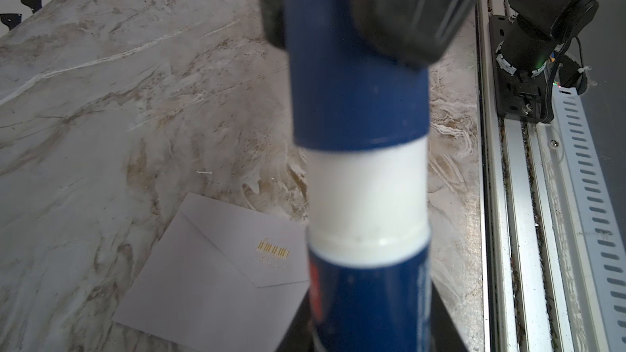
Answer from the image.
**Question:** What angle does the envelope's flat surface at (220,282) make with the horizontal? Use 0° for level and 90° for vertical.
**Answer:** 0°

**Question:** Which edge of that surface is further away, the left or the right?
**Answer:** left

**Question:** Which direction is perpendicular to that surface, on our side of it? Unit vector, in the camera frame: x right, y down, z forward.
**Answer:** [-0.16, -0.40, -0.90]

